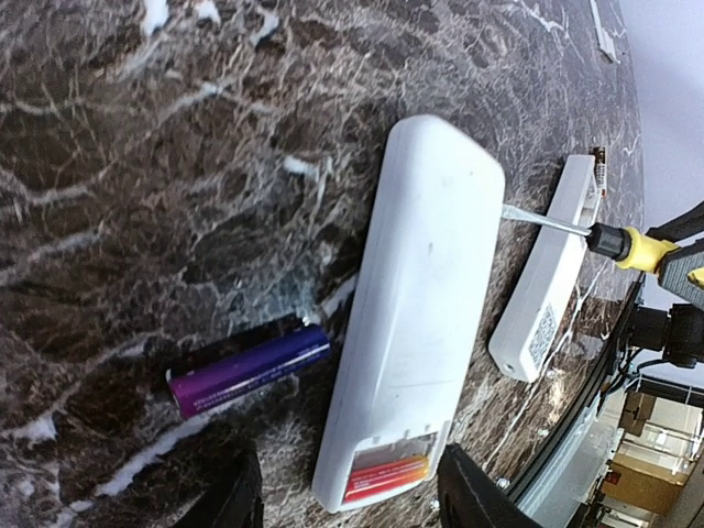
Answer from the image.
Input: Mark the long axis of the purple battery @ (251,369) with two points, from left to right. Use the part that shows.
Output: (175,400) and (326,336)
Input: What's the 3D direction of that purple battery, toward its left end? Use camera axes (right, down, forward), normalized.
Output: [-0.75, 0.25, -0.61]
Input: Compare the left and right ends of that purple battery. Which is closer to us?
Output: The left end
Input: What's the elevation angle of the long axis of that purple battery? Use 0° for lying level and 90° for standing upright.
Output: 2°
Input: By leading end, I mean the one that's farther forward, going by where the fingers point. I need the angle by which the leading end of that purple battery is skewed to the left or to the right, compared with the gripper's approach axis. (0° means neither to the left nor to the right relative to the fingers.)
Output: To the right by 49°
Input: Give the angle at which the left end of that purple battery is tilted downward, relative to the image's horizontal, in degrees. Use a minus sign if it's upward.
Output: 23
